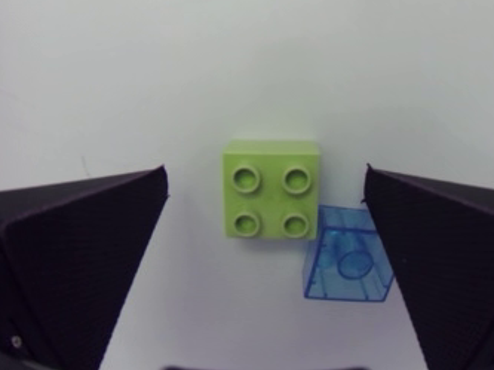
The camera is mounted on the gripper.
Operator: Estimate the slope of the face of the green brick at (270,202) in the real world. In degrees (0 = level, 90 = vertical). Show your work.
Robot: Normal (right, down, forward): [-0.14, 0.36, -0.92]
Up: [-0.11, 0.34, -0.94]
Result: 3°
